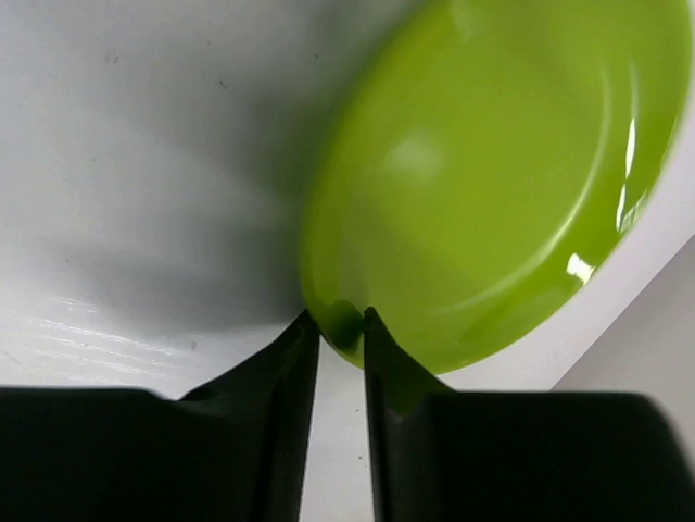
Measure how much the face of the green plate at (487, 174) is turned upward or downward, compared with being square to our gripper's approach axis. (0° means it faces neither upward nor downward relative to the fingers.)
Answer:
up by 14 degrees
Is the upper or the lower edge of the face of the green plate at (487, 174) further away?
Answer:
lower
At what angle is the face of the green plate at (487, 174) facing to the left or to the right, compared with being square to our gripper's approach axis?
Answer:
right by 26 degrees
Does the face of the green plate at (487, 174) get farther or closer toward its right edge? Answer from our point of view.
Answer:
farther
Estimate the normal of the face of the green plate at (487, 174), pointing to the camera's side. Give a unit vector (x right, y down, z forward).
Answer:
[0.40, 0.54, -0.74]
